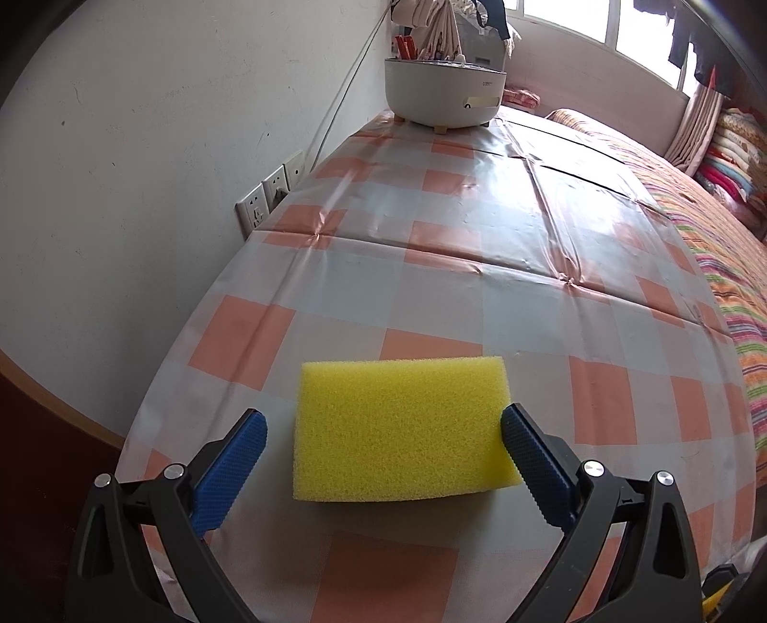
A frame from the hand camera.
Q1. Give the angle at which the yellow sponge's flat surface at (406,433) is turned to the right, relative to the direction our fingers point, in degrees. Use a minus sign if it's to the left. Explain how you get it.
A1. Normal (right, down, forward): [0.02, -0.54, -0.84]
Fingers: [-0.01, -0.22, 0.98]
Result: 0

